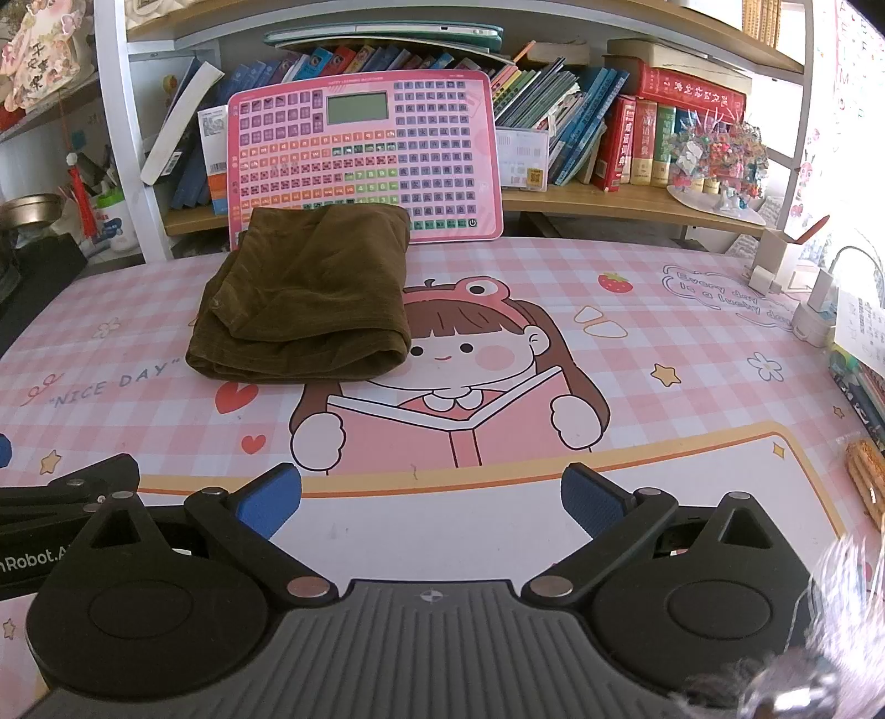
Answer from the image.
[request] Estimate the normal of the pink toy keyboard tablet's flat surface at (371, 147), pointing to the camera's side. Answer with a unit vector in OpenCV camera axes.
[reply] [0.13, 0.23, -0.97]
